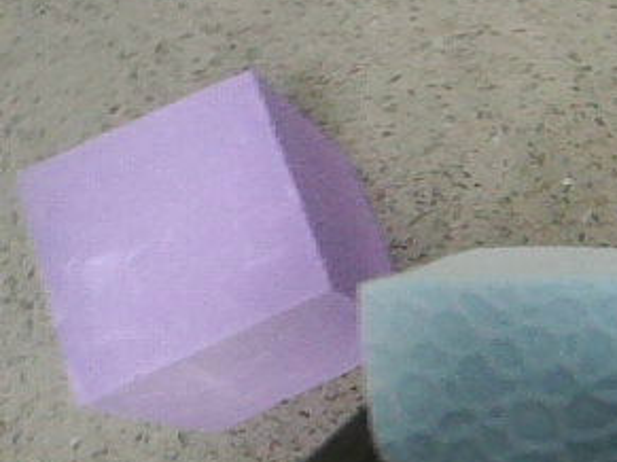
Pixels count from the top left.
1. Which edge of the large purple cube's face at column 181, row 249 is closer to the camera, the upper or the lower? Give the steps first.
Normal (right, down, forward): (-0.38, -0.29, -0.88)
Result: lower
